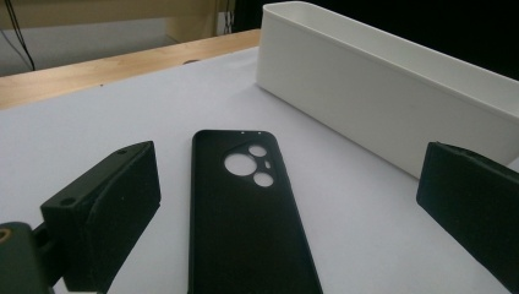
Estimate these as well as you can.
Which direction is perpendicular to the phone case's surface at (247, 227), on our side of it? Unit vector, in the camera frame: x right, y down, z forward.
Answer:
[0.16, -0.76, -0.63]
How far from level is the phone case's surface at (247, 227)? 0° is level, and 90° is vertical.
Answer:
2 deg
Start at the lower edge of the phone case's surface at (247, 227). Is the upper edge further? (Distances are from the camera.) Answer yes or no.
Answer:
yes
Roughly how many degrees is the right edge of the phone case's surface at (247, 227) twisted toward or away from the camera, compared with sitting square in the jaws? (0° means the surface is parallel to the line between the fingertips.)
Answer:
9 deg away
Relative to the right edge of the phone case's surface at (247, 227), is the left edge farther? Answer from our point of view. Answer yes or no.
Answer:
no
